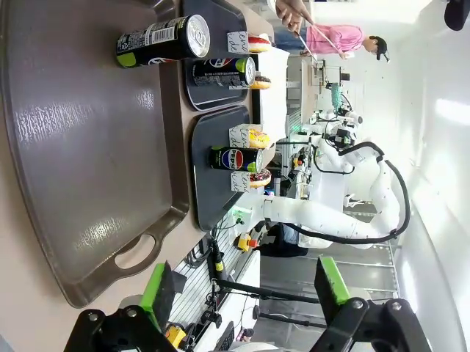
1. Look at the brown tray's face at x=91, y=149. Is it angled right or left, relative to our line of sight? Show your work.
Normal (right, down, forward): [0.93, 0.08, -0.37]
Result: Right.
